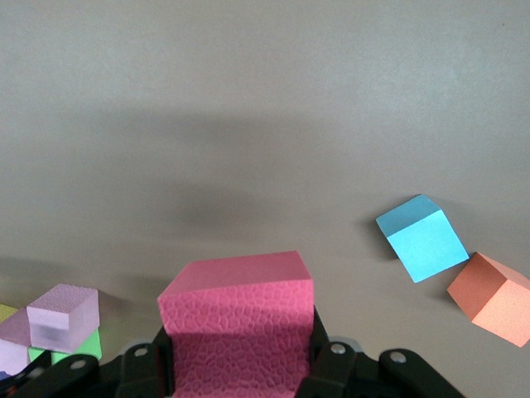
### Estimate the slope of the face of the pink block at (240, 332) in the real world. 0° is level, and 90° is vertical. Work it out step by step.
Normal (right, down, forward): [0.01, 0.04, -1.00]
Up: [-0.14, 0.28, -0.95]
Result: 17 degrees

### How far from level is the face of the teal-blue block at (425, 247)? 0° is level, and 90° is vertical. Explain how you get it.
Normal (right, down, forward): [-0.15, 0.27, -0.95]
Up: [-0.14, 0.28, -0.95]
Result: 1 degree

